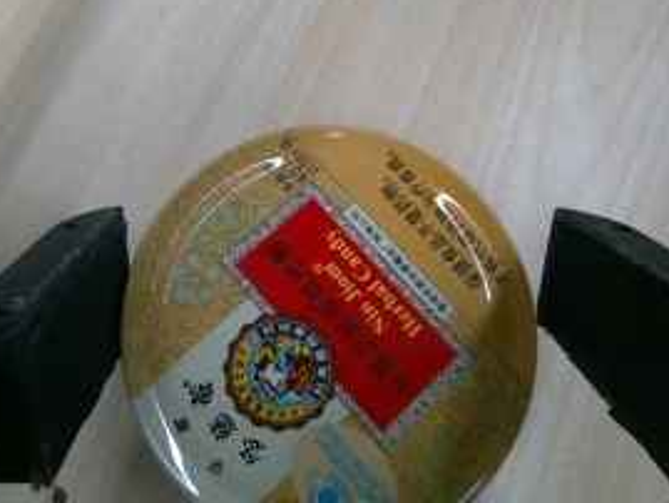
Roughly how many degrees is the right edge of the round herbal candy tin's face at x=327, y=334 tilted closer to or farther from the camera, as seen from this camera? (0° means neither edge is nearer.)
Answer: 7 degrees farther from the camera
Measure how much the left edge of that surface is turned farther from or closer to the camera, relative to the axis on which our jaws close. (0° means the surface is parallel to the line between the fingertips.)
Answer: 3 degrees closer to the camera
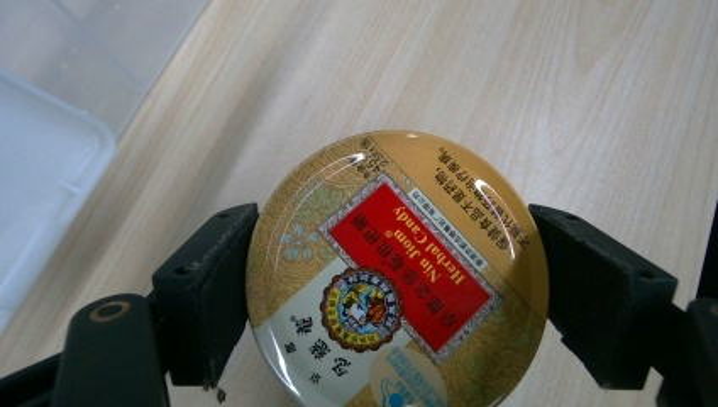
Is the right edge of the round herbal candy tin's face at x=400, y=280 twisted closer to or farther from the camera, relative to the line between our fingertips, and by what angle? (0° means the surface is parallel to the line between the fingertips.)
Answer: 0 degrees
